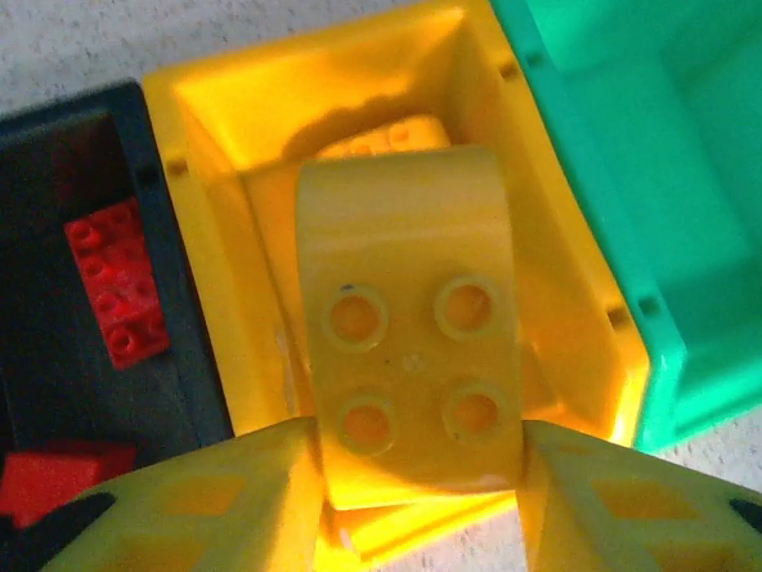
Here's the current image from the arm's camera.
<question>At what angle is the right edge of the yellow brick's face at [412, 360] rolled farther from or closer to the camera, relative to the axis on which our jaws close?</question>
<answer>Farther by 2°</answer>
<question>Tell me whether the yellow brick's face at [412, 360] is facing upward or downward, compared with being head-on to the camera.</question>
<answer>Down</answer>
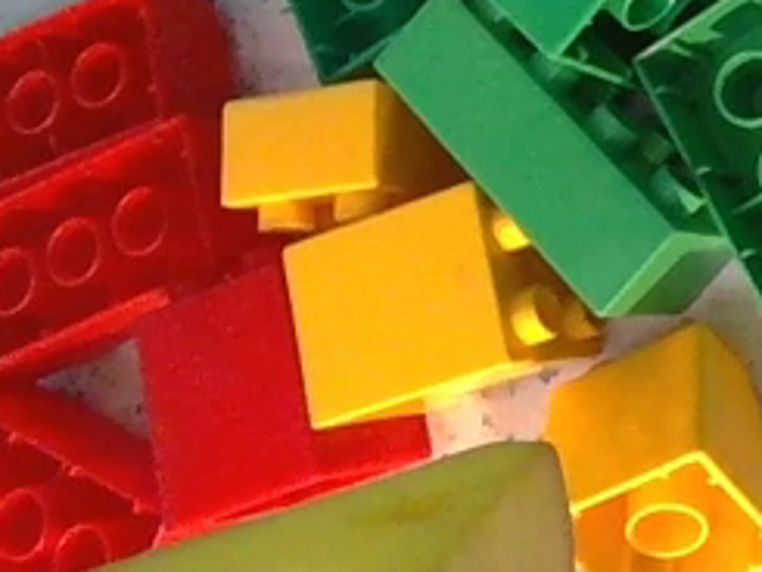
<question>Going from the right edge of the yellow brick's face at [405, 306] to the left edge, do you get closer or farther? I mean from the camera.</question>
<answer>Farther</answer>
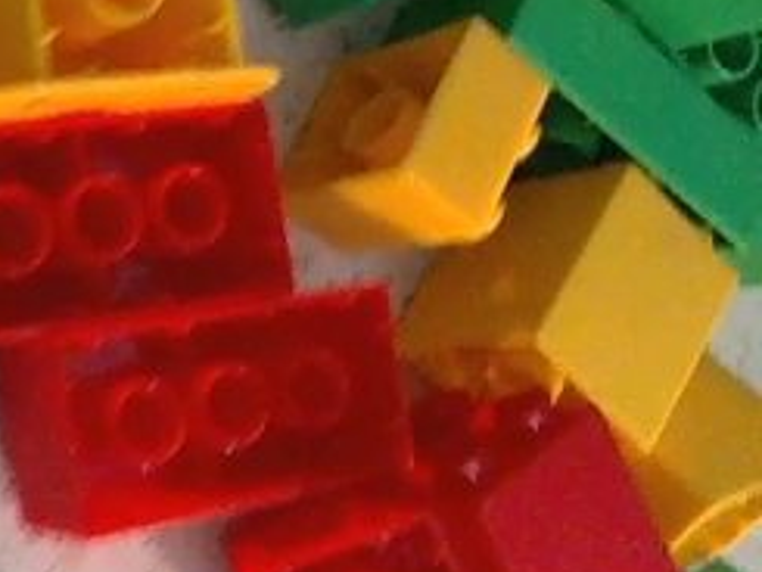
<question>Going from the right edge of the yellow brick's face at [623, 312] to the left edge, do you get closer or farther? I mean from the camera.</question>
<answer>Closer</answer>
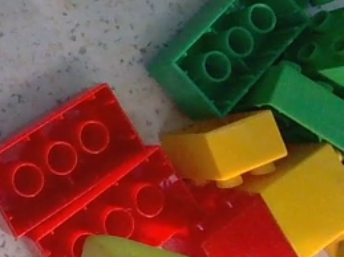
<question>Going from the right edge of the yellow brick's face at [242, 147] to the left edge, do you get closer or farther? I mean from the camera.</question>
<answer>Closer</answer>
